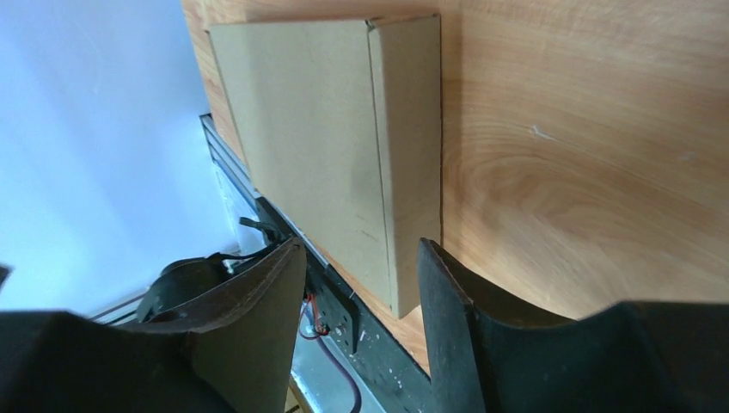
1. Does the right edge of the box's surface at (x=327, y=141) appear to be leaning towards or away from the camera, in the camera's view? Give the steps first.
Normal (right, down, forward): [-0.79, 0.39, -0.48]
Result: Towards.
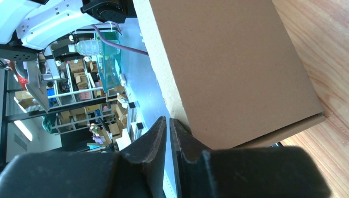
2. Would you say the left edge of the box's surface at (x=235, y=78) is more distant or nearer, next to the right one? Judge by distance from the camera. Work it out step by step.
Normal (right, down, forward): [0.29, -0.24, -0.93]
Result: Nearer.
